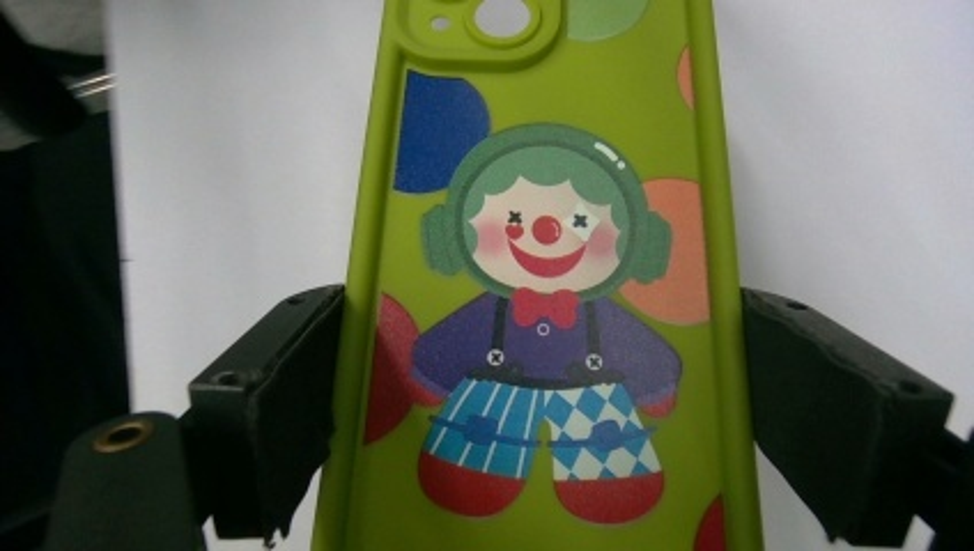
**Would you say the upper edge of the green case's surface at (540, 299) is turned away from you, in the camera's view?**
Yes

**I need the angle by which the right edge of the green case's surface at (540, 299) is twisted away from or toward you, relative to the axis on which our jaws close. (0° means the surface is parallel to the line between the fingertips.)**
Toward me by 2 degrees

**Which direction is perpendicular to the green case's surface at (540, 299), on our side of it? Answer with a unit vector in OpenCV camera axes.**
[-0.03, -0.23, -0.97]

